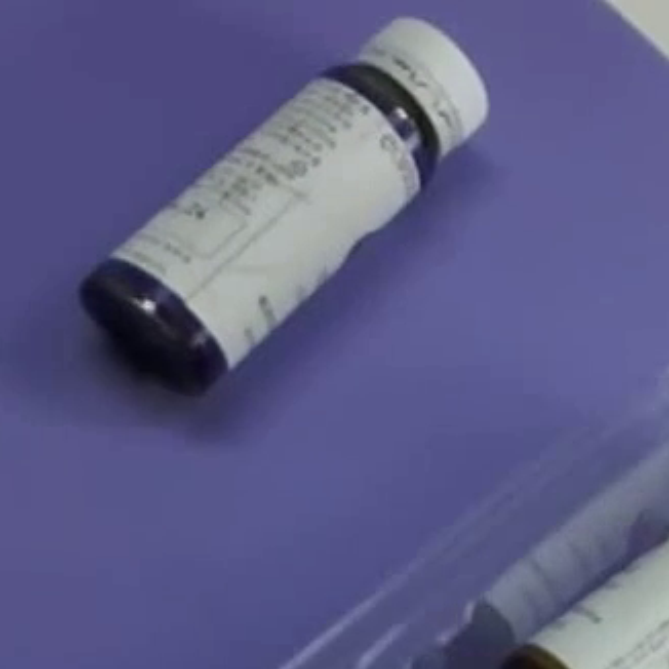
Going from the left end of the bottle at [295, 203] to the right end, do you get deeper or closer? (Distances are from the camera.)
deeper
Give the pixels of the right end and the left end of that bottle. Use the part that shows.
[462, 51] and [126, 358]
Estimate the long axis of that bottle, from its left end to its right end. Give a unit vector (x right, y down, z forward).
[0.65, -0.66, 0.38]
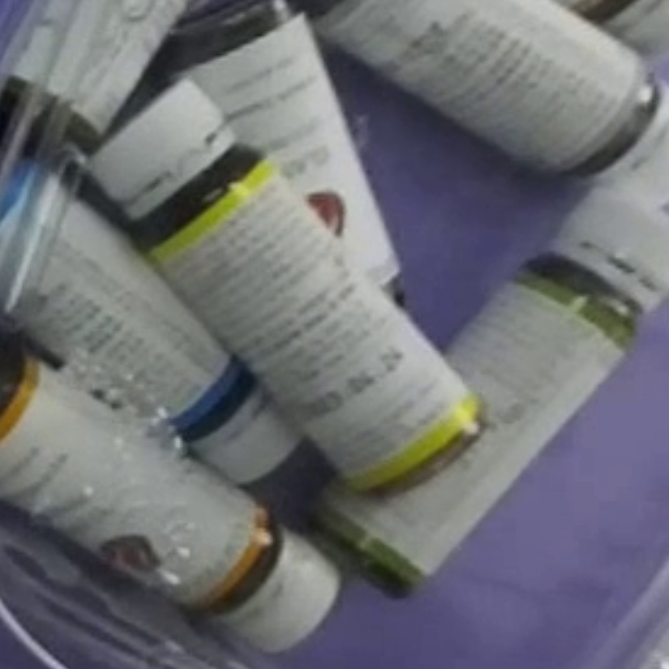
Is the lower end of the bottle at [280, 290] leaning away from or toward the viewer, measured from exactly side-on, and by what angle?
6 degrees away from the viewer
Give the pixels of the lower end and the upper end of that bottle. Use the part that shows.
[433, 470] and [132, 117]
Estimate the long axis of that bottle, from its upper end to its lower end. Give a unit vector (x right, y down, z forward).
[0.61, 0.78, 0.13]
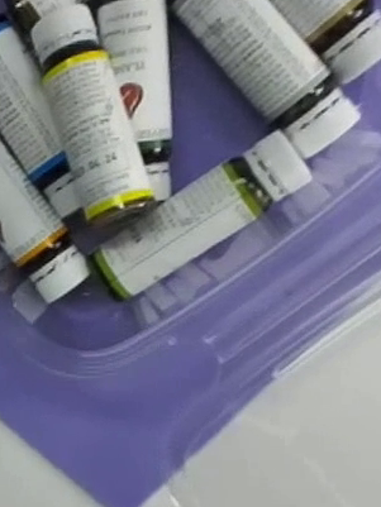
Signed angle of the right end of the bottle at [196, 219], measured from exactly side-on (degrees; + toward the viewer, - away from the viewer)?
4
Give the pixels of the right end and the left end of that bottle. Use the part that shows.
[298, 152] and [103, 280]
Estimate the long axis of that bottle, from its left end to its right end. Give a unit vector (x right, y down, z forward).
[0.83, -0.55, -0.09]
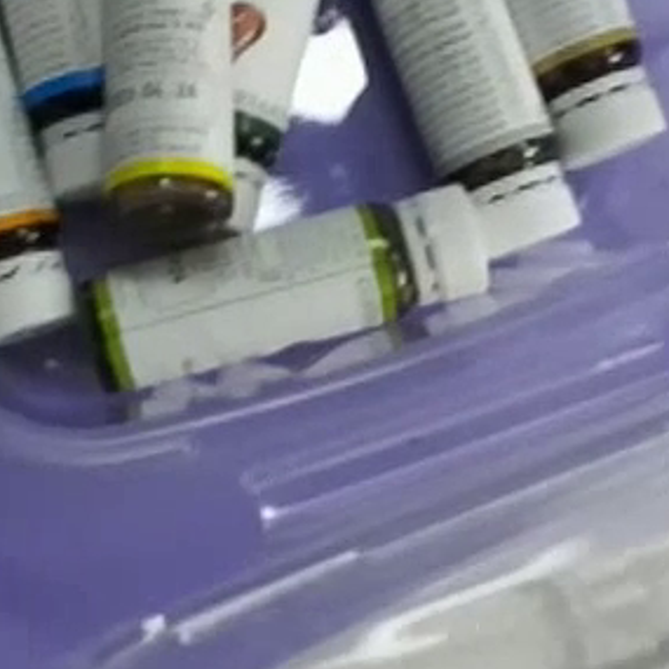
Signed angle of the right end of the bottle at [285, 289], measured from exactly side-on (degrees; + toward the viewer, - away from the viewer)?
-3
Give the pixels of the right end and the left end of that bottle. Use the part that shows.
[485, 234] and [91, 342]
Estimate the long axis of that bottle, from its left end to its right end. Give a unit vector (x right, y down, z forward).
[0.96, -0.26, 0.08]
